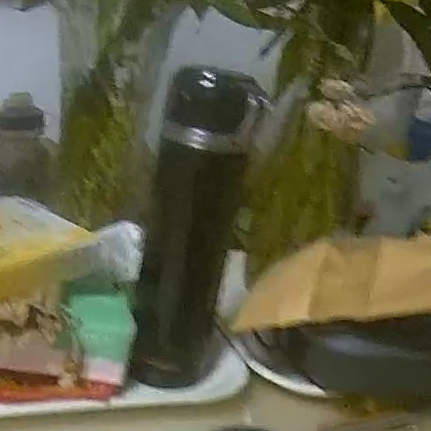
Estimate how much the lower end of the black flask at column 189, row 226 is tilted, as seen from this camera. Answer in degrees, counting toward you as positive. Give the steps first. Ends: lower column 165, row 387; upper column 214, row 68
Axis, upper to lower (right, down, forward): [-0.16, 0.94, 0.30]
Result: -20
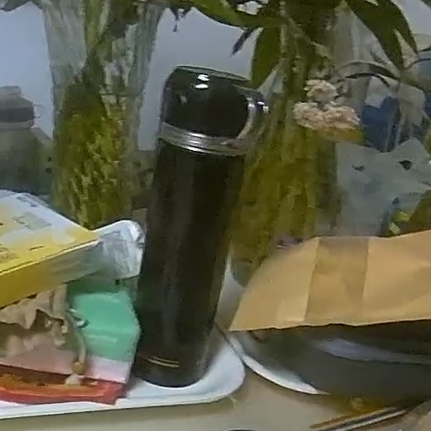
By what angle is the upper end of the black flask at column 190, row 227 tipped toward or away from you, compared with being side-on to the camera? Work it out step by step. Ends: upper column 214, row 70; lower column 161, row 386
Axis, lower to upper (right, down, forward): [0.19, -0.93, -0.32]
Result: Toward me by 22 deg.
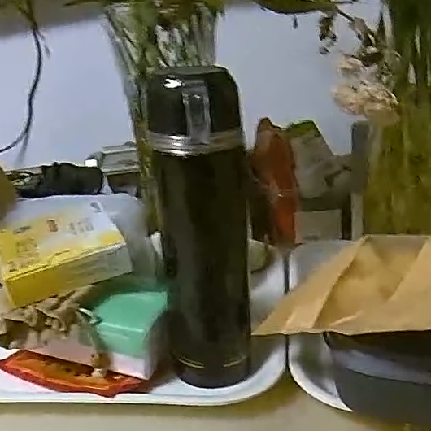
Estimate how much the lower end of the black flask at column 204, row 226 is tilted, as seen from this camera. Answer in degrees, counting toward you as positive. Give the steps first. Ends: lower column 212, row 387; upper column 190, row 67
Axis, upper to lower (right, down, forward): [0.04, 0.92, 0.38]
Result: -25
